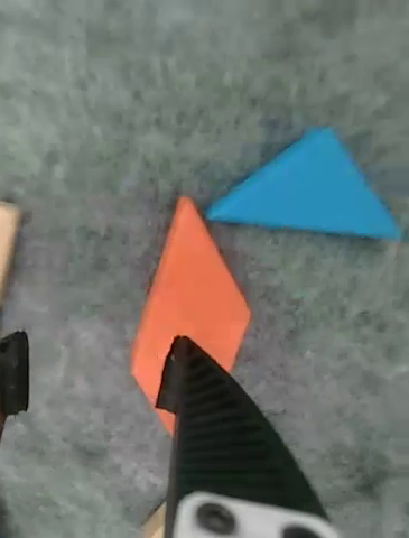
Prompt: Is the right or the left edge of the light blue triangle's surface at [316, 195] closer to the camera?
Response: left

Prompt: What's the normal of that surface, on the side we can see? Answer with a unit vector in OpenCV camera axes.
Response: (0.24, 0.21, -0.95)

